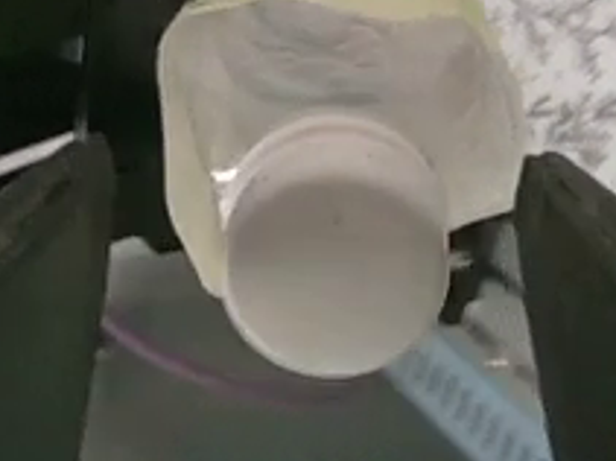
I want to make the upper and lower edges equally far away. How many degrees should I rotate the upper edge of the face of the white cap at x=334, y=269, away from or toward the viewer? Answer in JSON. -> {"turn": "away", "degrees": 21}
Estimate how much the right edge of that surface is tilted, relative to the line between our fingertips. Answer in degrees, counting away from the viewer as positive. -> 2
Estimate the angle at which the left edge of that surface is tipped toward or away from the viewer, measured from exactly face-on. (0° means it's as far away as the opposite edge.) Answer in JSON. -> {"direction": "toward", "degrees": 3}
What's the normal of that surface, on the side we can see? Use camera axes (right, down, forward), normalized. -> [0.02, 0.33, -0.94]
